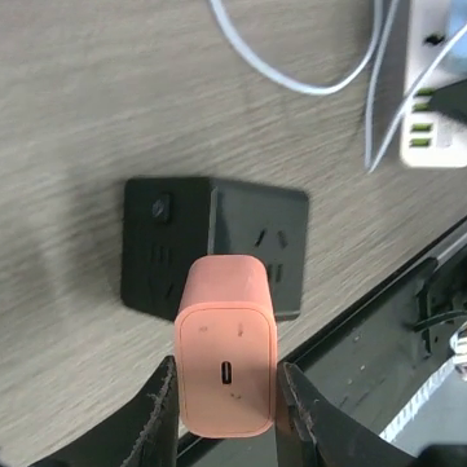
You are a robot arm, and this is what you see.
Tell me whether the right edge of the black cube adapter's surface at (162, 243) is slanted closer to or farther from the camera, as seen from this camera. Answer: Closer to the camera.
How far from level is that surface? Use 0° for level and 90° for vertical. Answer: 89°.
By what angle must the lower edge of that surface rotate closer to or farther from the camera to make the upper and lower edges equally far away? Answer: Turn it farther from the camera by 3°.
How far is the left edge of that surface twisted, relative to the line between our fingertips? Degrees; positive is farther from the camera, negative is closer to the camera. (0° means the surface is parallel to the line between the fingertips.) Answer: 45
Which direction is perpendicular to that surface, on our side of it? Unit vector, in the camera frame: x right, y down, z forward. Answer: [-0.71, -0.05, -0.70]
